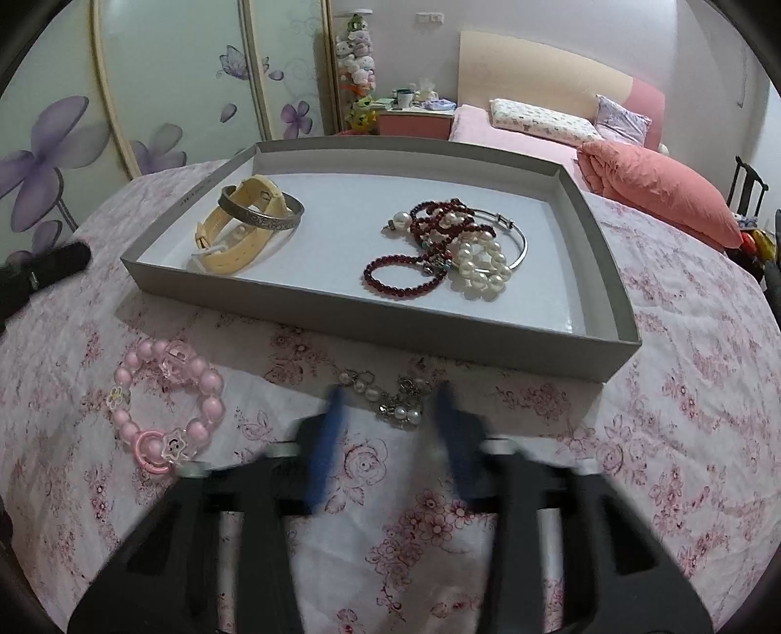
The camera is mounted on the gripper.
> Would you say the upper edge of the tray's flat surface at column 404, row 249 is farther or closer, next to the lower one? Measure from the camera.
Farther.
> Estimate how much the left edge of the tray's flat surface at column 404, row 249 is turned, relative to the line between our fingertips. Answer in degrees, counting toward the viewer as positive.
-2
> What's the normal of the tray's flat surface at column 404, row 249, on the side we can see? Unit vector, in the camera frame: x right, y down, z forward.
(-0.03, -0.62, -0.79)
